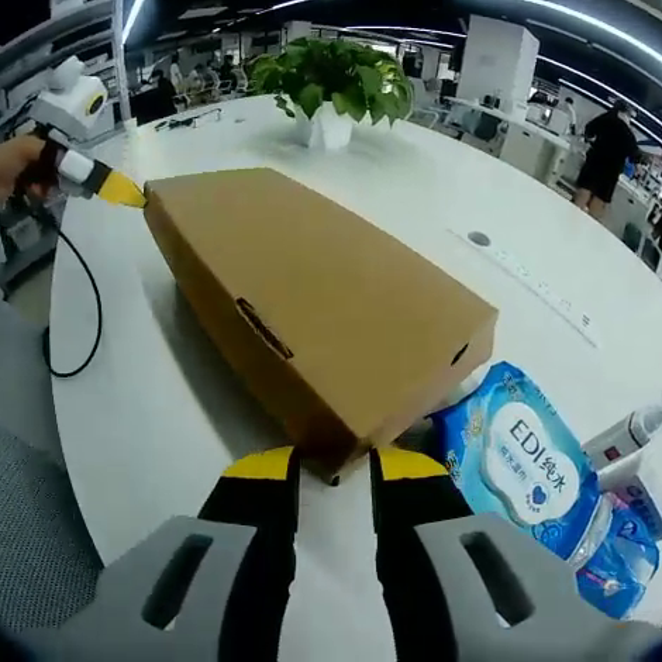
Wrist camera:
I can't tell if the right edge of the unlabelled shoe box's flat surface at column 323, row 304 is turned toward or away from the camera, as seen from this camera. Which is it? away
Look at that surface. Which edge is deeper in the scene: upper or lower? the upper edge
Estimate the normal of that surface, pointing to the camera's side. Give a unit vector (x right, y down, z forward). [0.18, -0.70, -0.69]
